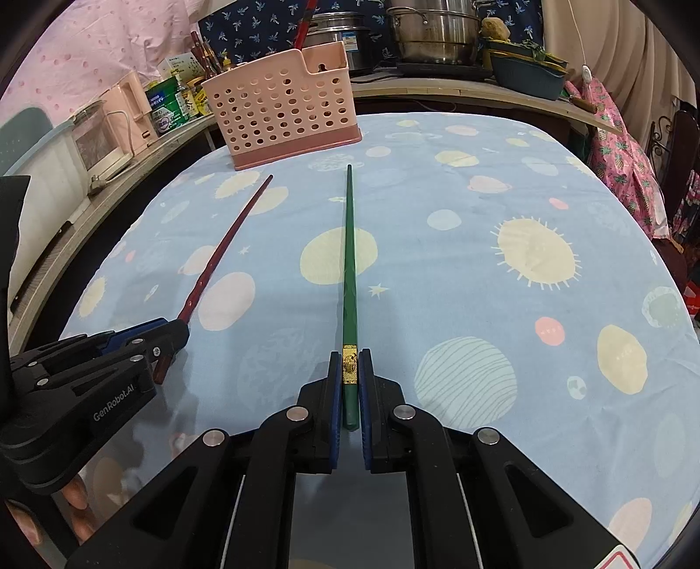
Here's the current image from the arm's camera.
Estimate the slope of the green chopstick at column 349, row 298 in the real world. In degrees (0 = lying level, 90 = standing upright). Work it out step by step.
Ends: upper column 349, row 165; lower column 350, row 430
Axis, lower to upper (right, down, forward): [0.00, -0.73, 0.68]
Up: [-0.17, -0.64, -0.75]
Result: 2 deg.
